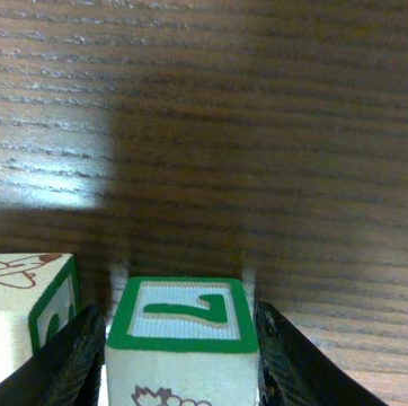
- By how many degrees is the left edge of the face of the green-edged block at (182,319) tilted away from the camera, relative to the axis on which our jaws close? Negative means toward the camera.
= 0
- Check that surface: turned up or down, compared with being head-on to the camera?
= Up.
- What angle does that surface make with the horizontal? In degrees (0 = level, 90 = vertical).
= 87°.
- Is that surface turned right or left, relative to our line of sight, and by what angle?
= Right by 1°.
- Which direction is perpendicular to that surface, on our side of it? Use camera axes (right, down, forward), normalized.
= (0.03, -0.95, -0.32)
